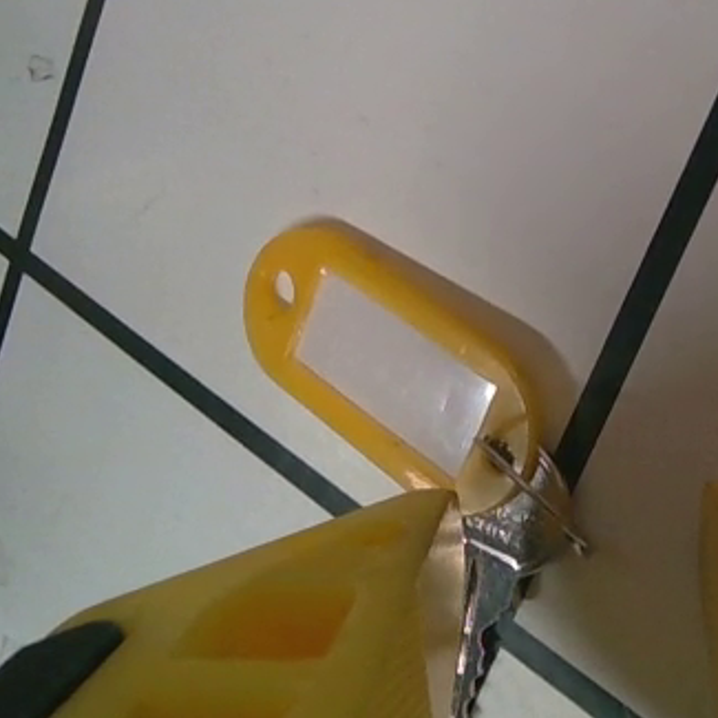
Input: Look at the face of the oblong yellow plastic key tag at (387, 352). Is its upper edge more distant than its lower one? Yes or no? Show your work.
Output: Normal (right, down, forward): (-0.63, 0.13, -0.77)
Result: No
